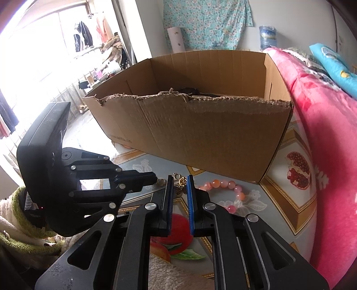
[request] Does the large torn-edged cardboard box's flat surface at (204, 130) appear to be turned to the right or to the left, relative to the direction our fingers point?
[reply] Left.
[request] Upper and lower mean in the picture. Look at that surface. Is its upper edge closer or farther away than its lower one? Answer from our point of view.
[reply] Closer.
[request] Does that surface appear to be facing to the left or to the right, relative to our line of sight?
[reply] Left.
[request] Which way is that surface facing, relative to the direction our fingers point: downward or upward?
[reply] Down.
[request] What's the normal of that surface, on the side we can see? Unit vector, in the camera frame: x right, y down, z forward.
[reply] (-0.42, 0.74, -0.52)
